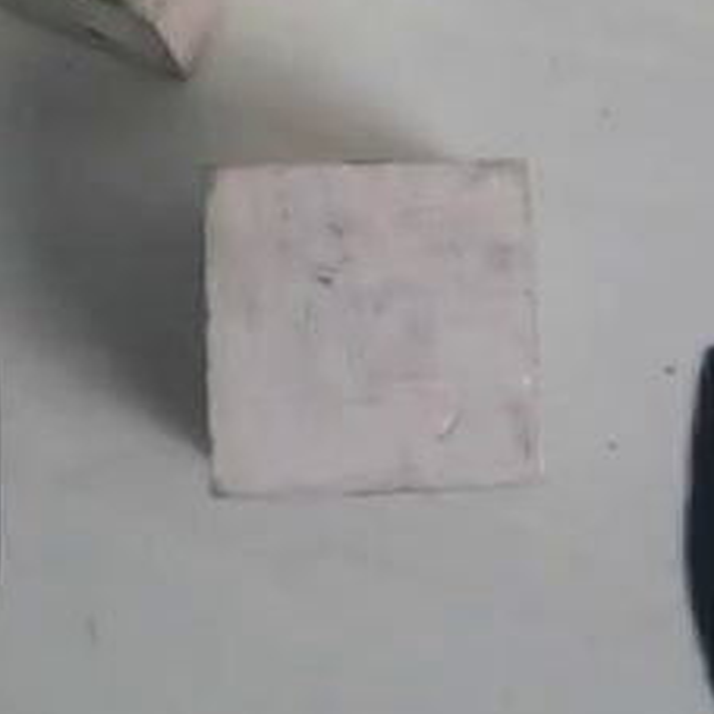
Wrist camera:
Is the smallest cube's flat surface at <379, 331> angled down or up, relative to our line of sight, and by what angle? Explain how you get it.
Normal (right, down, forward): (0.05, -0.04, -1.00)
Result: 3 degrees up
